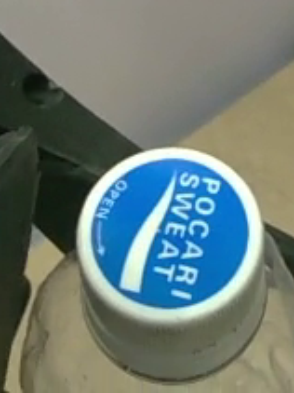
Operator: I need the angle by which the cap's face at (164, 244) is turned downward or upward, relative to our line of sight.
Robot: Up by 22°.
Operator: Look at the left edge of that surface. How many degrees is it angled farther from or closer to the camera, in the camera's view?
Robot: Farther by 7°.
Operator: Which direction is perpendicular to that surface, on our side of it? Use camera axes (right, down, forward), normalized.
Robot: [-0.13, -0.41, -0.90]
